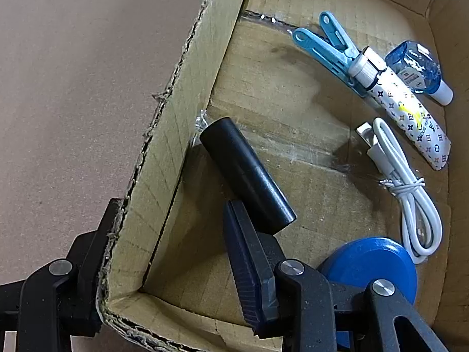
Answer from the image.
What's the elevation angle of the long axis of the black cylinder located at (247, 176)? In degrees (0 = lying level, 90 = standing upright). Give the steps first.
Ends: lower (281, 229); upper (211, 123)
Axis, upper to lower (right, down, forward): (0.55, 0.83, -0.14)
Up: (0.16, -0.28, -0.95)
Result: 1°.
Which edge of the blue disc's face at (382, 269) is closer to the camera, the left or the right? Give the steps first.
Normal (right, down, forward): (0.09, -0.25, -0.96)
Result: Left.
